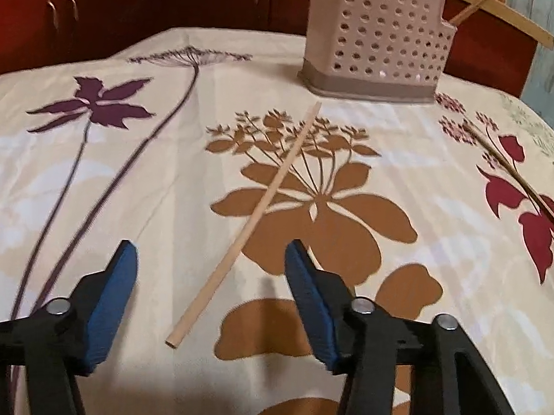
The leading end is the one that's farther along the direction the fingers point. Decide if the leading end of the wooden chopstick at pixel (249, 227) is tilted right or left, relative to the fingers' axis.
Right.
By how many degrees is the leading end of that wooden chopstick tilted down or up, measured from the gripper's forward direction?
25° up.
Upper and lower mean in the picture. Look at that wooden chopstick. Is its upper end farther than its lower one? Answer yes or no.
Yes.
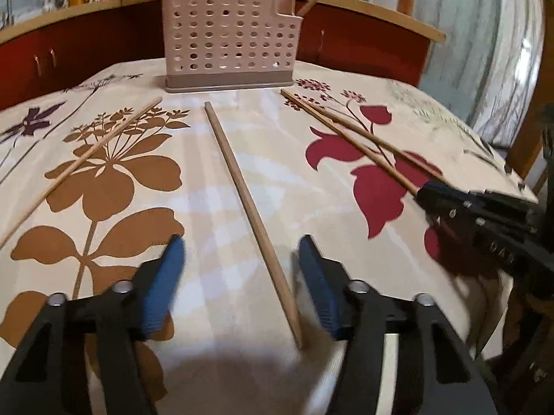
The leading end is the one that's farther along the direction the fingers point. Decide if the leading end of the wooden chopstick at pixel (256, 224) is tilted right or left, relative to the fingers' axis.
Left.
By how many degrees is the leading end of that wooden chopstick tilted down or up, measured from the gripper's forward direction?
28° up.
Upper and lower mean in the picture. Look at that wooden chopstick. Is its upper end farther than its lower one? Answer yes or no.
Yes.
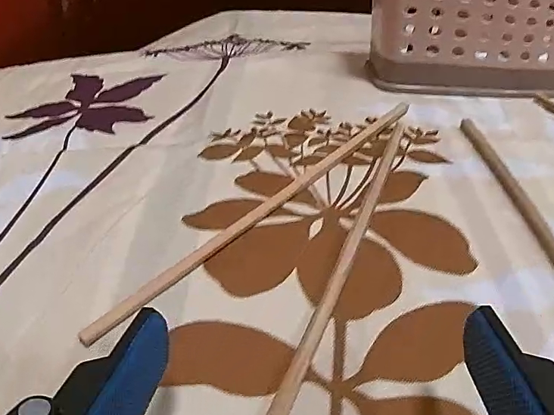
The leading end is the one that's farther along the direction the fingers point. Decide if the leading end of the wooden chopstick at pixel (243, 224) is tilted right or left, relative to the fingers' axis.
Right.
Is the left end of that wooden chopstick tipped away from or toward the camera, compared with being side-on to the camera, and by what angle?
36° toward.
